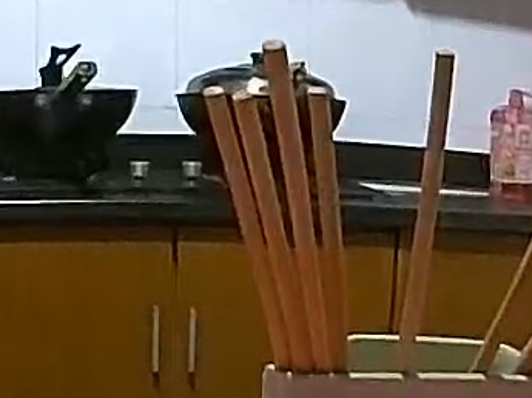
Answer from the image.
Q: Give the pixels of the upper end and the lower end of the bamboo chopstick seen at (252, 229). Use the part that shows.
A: (215, 92) and (286, 367)
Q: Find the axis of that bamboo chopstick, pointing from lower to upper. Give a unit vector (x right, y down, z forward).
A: x=-0.20, y=-0.83, z=-0.53
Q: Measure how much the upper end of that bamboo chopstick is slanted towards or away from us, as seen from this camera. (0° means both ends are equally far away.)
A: towards us by 34°
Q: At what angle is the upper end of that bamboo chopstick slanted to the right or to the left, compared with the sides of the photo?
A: to the left by 15°
